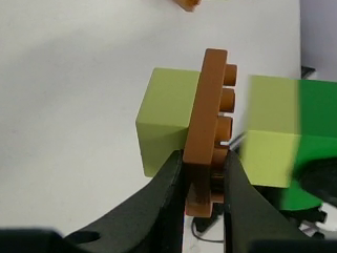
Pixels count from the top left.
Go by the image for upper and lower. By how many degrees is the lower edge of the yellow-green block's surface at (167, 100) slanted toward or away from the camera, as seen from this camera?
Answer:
46 degrees toward
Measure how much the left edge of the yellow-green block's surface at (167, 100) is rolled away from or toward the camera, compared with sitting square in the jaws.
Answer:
1 degree away
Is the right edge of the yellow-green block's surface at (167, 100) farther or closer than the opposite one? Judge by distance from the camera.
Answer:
closer
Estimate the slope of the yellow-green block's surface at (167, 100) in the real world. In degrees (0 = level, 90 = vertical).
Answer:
77 degrees
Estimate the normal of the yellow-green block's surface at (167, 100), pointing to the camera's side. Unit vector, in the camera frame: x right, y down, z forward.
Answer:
(-0.10, -0.67, -0.74)
